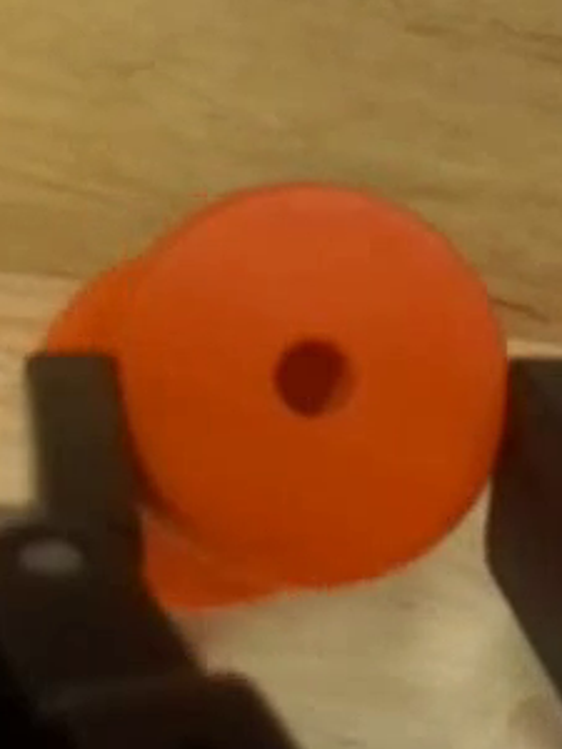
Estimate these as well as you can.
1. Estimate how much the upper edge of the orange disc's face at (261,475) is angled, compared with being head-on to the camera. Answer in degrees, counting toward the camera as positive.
-2
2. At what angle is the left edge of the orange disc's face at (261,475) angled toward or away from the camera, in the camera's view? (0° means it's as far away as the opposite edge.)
toward by 8 degrees
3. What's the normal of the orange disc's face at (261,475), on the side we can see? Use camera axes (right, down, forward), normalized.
(0.14, -0.08, -0.99)
